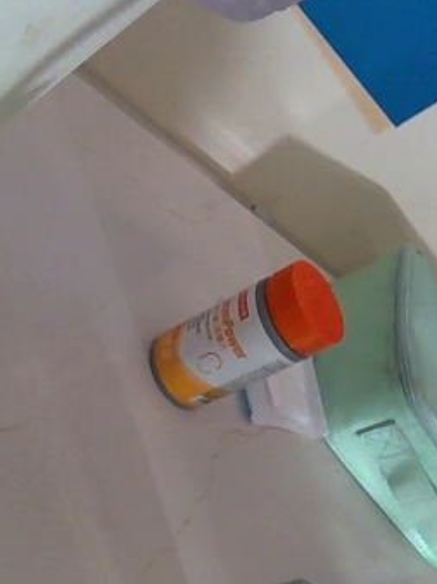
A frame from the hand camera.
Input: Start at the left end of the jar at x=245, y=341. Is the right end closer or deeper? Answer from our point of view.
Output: Closer.
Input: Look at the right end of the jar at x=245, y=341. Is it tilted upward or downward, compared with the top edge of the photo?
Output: Upward.
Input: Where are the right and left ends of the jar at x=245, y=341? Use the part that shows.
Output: x=337, y=294 and x=157, y=387
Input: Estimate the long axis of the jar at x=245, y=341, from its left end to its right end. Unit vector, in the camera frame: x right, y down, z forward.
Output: x=0.77, y=-0.44, z=-0.46
